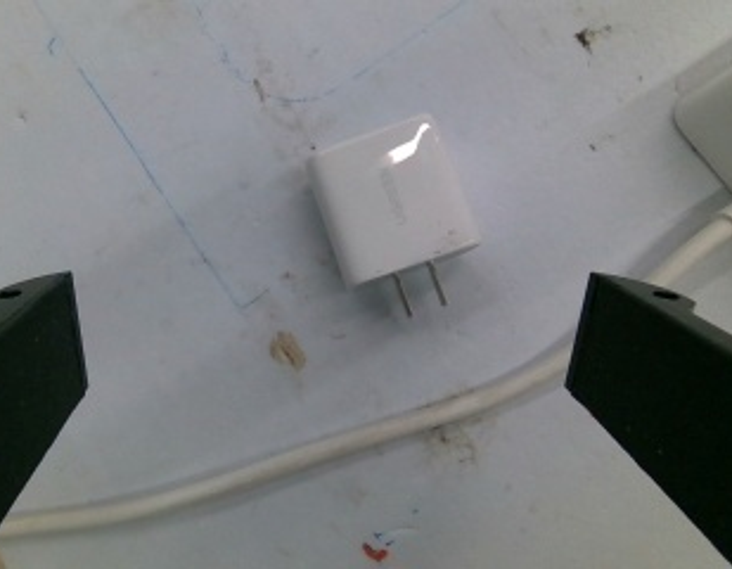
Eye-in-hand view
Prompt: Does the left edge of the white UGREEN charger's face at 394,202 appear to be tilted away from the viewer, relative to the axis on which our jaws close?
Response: Yep

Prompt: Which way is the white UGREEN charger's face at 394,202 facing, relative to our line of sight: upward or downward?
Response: Upward

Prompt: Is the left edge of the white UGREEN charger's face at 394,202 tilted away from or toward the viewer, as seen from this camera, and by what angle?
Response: 4 degrees toward the viewer

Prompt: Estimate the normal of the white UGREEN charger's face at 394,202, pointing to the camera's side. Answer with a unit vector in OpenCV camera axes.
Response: [0.01, -0.09, -1.00]

